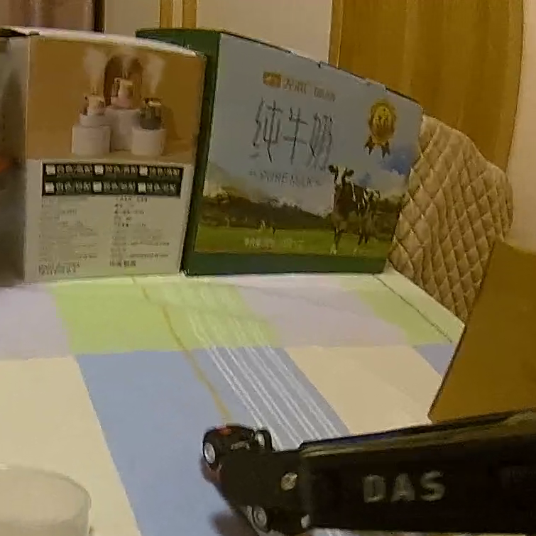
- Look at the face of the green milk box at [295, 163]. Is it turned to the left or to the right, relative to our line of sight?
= Right.
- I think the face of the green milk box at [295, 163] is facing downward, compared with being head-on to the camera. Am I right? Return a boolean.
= True
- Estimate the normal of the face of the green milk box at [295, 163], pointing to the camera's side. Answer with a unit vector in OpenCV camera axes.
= x=0.62, y=0.40, z=-0.68
